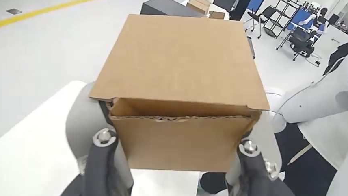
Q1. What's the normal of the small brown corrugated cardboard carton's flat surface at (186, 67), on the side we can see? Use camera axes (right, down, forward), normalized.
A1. [0.03, -0.63, -0.78]

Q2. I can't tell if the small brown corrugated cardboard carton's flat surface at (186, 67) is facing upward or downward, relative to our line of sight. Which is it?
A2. up

